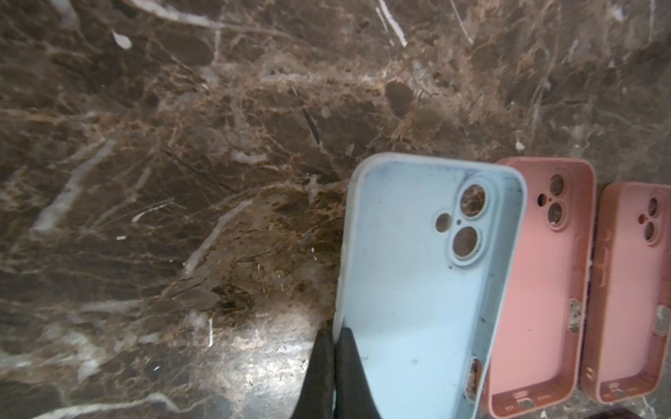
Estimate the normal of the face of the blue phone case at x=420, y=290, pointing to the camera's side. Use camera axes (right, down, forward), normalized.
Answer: (0.26, 0.20, -0.95)
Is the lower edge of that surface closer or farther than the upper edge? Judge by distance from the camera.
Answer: Farther.
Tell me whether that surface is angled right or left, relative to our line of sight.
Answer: Right.
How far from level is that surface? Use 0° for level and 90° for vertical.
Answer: 8 degrees.
